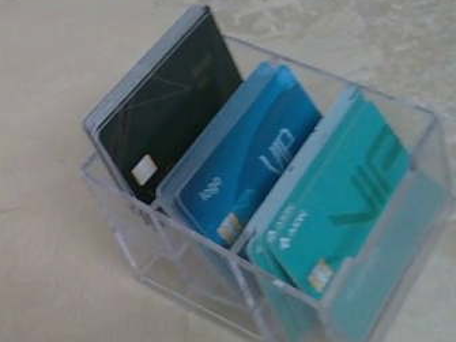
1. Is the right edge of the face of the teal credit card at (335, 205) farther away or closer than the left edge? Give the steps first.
Normal (right, down, forward): [0.68, -0.14, -0.71]
Result: farther away
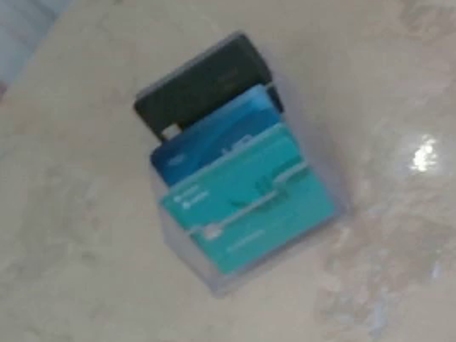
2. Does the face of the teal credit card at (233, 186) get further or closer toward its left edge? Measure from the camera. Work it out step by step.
Normal (right, down, forward): [-0.28, 0.23, -0.93]
Result: further
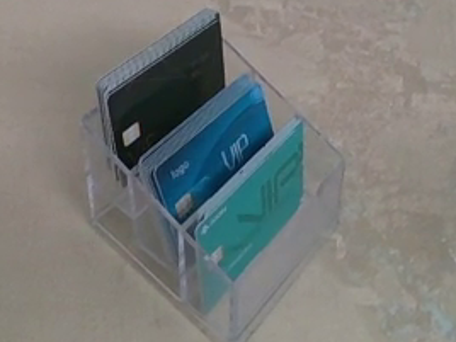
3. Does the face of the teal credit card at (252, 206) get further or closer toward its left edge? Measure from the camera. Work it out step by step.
Normal (right, down, forward): [0.81, 0.31, -0.50]
Result: closer
